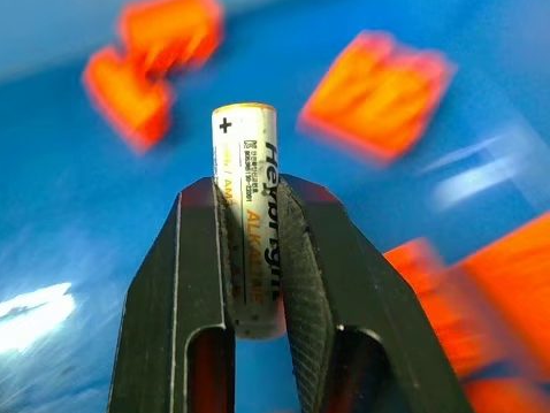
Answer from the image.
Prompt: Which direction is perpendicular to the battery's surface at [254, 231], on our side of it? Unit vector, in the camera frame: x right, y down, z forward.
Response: (0.17, -0.07, -0.98)

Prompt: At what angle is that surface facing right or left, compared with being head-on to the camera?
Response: right by 7 deg

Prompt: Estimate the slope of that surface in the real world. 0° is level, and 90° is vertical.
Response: 18 deg

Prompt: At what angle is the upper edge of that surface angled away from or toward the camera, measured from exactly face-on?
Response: away from the camera by 1 deg

